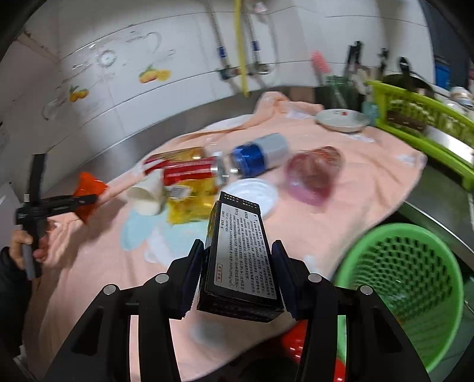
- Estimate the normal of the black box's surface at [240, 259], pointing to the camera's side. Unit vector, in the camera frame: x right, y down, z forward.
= x=0.33, y=-0.82, z=-0.46
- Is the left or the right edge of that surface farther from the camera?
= Right.
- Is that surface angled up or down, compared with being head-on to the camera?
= Up.
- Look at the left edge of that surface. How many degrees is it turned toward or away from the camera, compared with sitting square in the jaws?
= Toward by 19°.
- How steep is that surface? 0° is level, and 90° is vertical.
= 32°.
